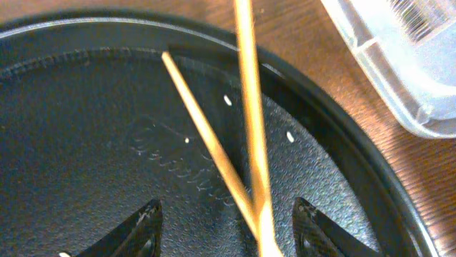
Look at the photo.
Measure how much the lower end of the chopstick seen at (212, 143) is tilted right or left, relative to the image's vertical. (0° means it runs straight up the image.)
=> 28 degrees right
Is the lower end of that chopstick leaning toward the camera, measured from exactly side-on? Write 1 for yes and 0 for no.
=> 1
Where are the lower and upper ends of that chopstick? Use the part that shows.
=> (261, 236) and (164, 52)
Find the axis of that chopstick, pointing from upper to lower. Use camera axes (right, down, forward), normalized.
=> [0.47, 0.86, -0.18]
